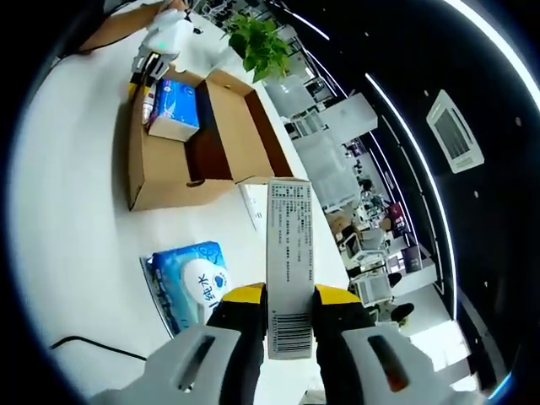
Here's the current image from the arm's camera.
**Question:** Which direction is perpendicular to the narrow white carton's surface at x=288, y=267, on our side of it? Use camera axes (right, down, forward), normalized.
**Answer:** [0.05, -0.26, -0.96]

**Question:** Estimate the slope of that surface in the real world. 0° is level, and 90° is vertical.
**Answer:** 52°

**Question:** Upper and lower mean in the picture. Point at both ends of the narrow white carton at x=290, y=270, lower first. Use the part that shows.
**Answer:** x=289, y=359 and x=289, y=178

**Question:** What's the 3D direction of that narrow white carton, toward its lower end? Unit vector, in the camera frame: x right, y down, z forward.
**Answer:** [-0.02, 0.96, -0.26]

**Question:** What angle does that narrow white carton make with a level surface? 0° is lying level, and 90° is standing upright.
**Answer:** 15°

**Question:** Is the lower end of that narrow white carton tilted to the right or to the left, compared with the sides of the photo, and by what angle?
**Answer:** 0°

